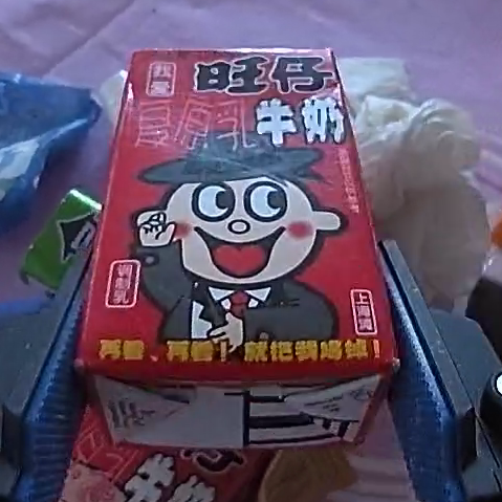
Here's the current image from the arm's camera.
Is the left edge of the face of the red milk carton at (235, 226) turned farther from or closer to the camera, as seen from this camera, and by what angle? 0 deg
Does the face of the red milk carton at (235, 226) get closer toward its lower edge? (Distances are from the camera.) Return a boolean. True
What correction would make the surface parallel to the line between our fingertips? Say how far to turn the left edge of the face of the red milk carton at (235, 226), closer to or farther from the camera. Turn it 1 deg closer to the camera
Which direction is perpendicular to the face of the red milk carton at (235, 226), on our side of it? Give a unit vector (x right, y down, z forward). [0.02, -0.58, -0.82]
